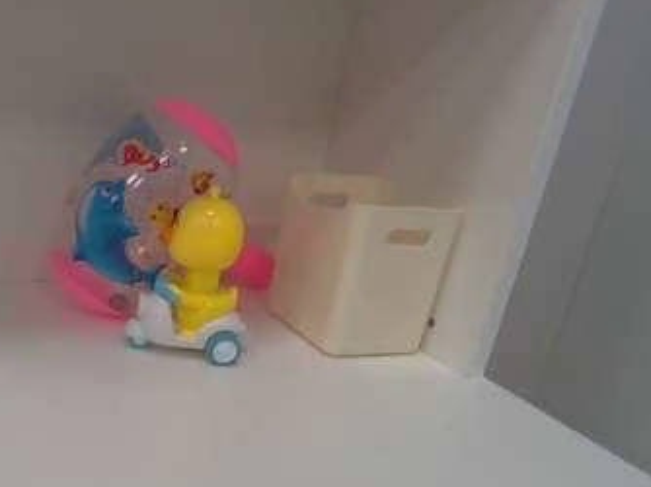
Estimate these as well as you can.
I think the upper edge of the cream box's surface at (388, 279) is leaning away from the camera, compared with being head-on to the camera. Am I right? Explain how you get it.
Normal (right, down, forward): x=0.50, y=0.31, z=-0.81
Result: no

